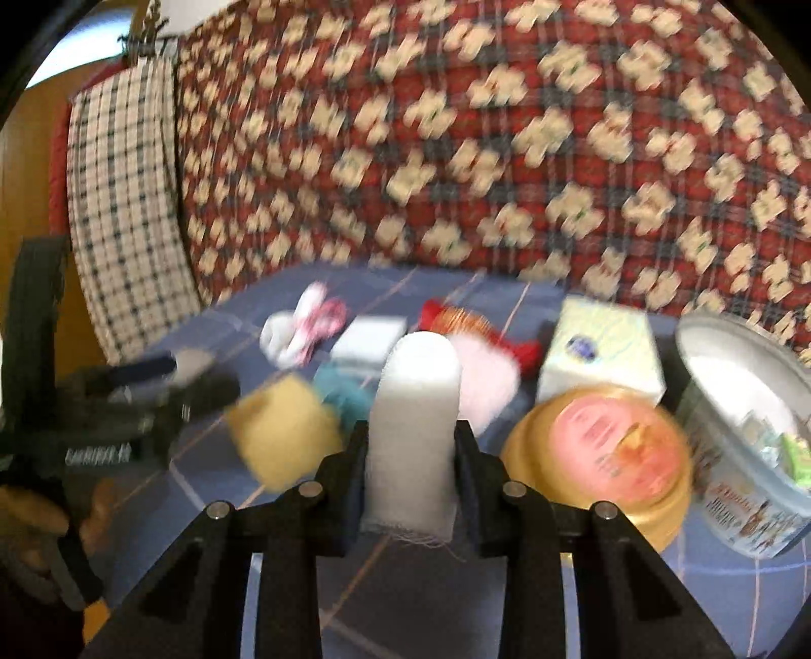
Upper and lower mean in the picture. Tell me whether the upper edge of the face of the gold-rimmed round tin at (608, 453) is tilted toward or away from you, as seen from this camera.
Away from me.
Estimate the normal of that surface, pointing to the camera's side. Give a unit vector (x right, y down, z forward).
[-0.08, -0.87, -0.48]
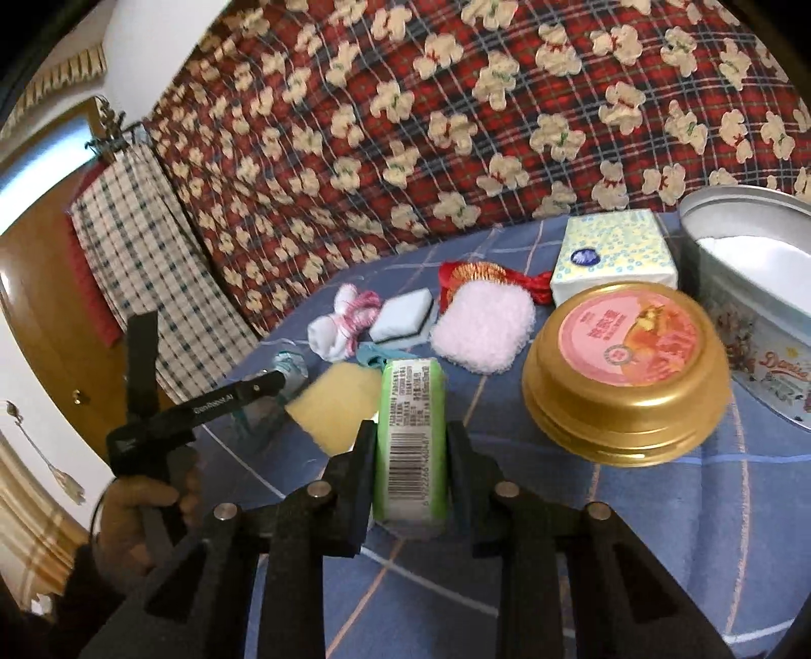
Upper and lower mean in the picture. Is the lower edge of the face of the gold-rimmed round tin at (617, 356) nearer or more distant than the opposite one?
Nearer.
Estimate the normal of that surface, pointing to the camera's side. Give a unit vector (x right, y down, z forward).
[-0.43, -0.78, -0.45]
